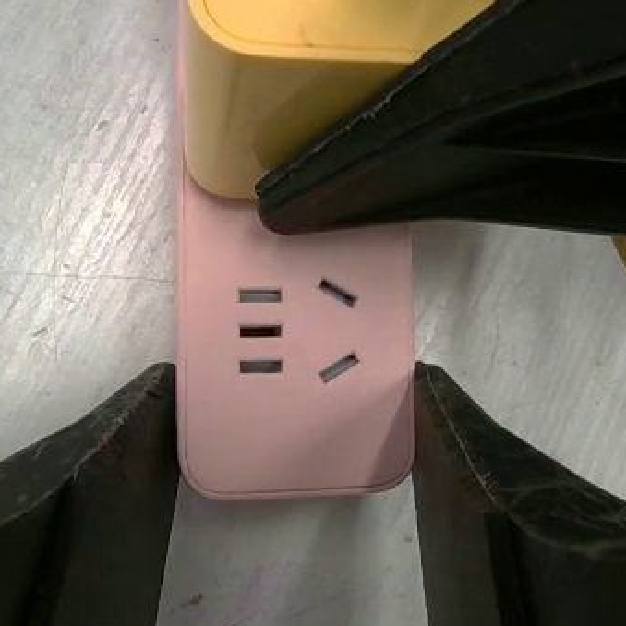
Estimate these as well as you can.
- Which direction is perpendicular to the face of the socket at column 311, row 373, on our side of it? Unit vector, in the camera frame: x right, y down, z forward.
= x=0.16, y=-0.06, z=-0.99
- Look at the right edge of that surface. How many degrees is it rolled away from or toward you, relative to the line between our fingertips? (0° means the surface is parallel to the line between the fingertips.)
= 11 degrees away
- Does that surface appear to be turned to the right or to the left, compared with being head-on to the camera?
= right
